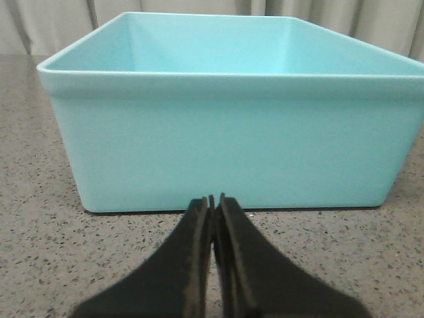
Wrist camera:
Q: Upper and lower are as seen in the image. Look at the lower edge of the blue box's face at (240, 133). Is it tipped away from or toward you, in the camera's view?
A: away
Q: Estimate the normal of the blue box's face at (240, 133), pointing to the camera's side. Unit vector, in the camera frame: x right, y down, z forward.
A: [0.06, 0.57, -0.82]
